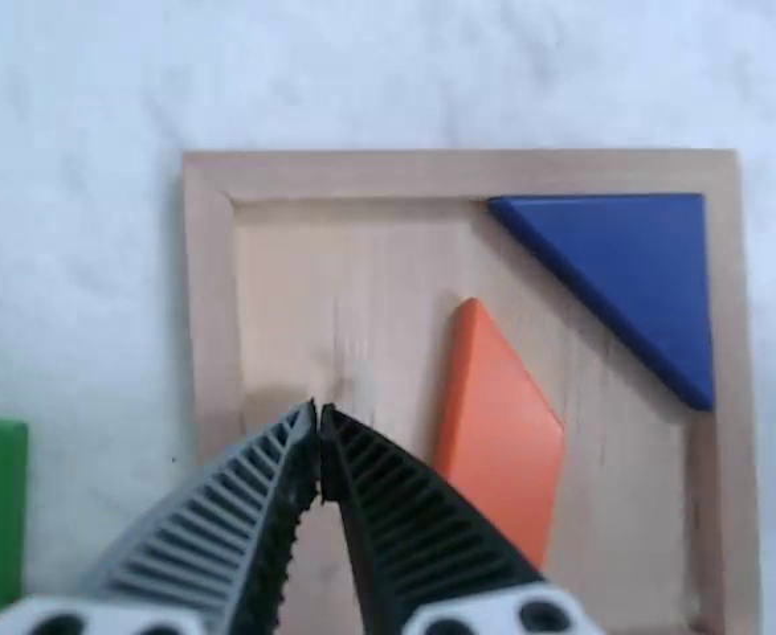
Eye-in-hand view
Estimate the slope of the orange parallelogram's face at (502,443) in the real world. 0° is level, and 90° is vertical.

2 degrees

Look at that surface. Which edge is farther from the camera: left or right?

the right edge

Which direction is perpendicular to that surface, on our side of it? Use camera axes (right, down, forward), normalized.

[0.22, -0.01, -0.98]

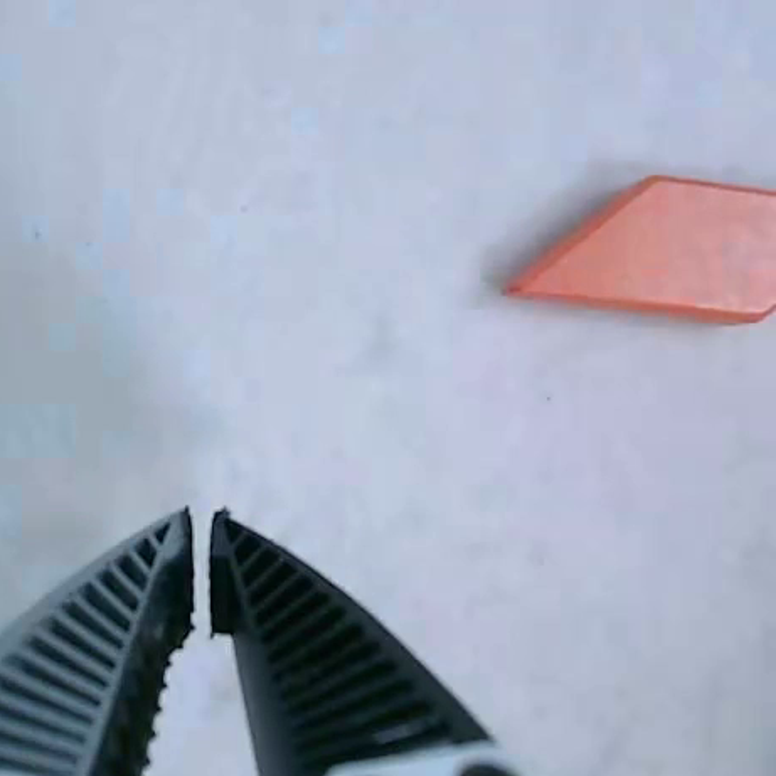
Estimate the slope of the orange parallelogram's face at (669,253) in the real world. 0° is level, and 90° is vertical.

3 degrees

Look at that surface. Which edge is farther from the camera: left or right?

the right edge

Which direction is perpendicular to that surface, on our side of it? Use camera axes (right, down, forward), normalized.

[0.21, 0.06, -0.98]

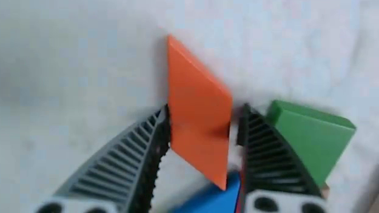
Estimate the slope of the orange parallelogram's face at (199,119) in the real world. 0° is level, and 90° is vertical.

6 degrees

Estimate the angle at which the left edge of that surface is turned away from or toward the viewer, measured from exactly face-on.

4 degrees away from the viewer

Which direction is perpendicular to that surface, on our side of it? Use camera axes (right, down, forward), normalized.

[-0.09, 0.51, -0.86]

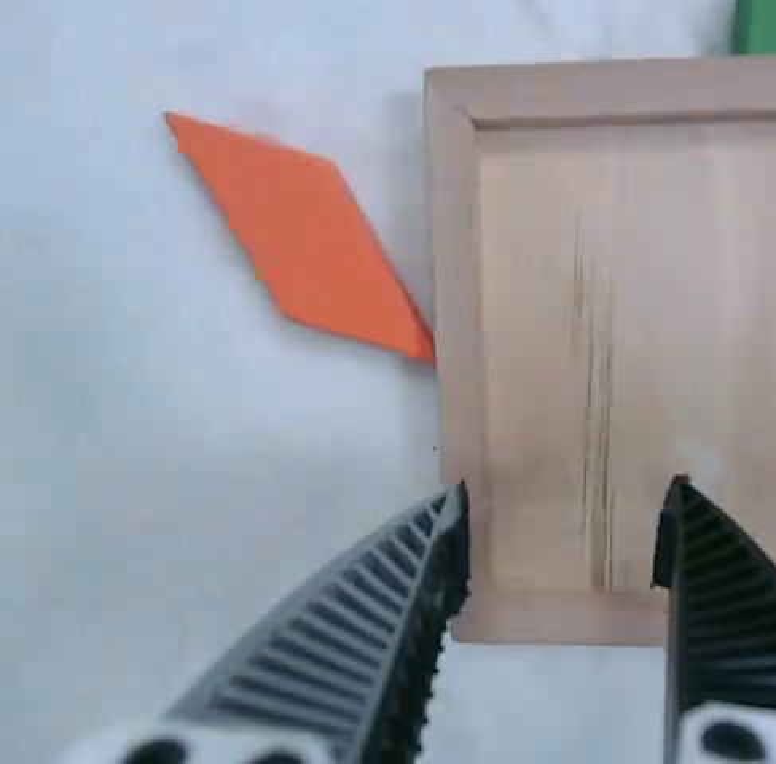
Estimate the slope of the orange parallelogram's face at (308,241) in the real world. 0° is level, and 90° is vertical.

1 degree

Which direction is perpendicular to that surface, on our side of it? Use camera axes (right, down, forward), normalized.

[-0.24, 0.17, -0.96]

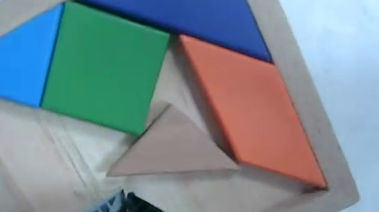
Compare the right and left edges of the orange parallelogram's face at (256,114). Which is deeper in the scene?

the right edge

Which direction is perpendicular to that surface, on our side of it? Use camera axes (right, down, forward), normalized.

[0.20, 0.07, -0.98]

